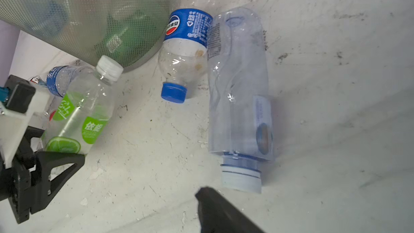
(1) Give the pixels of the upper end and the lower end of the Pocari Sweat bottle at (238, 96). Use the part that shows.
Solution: (235, 8) and (241, 190)
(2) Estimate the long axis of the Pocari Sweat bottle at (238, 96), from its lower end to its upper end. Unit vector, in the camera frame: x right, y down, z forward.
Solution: [0.05, -0.97, 0.25]
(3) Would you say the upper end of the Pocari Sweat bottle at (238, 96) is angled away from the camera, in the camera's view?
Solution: Yes.
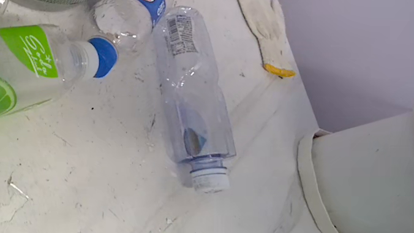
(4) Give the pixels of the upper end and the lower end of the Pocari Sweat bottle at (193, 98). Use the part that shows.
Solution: (174, 8) and (212, 192)
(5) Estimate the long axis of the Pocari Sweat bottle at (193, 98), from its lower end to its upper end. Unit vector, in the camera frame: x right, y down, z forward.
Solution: [-0.18, -0.96, 0.23]
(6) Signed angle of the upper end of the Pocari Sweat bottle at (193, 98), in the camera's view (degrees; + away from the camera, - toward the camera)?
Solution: 16
